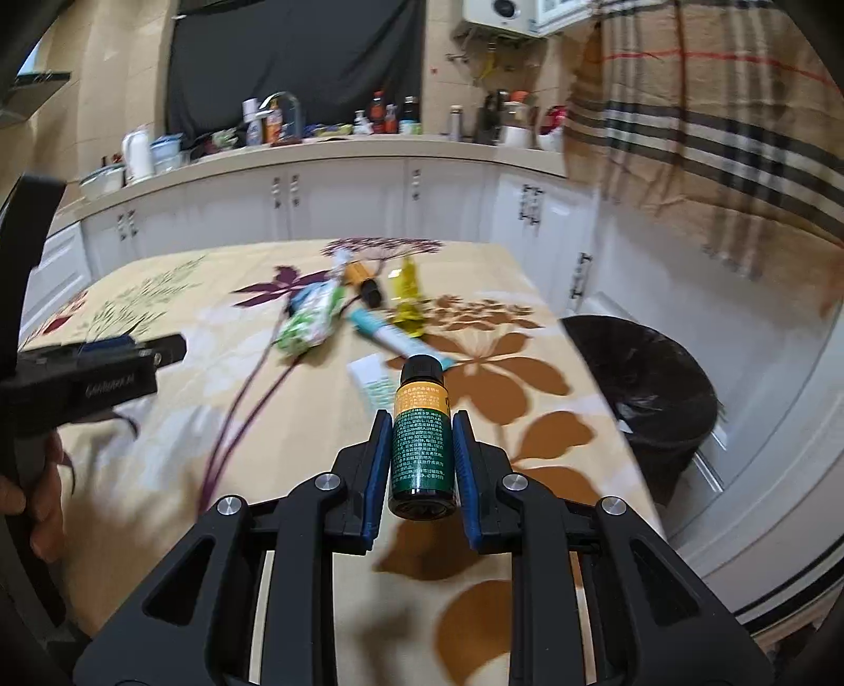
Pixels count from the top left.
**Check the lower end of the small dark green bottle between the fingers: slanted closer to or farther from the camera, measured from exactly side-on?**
closer

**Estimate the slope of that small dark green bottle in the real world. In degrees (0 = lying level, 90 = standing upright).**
5 degrees

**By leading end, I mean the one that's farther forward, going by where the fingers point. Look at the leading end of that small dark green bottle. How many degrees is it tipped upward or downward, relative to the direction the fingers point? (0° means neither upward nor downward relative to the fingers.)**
up by 25 degrees

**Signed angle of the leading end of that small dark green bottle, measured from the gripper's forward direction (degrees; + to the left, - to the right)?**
0

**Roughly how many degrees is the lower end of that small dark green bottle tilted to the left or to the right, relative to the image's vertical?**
0 degrees

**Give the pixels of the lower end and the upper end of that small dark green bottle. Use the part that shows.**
(423, 521) and (423, 354)

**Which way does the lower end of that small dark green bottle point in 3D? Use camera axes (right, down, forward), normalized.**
x=0.00, y=0.65, z=-0.76

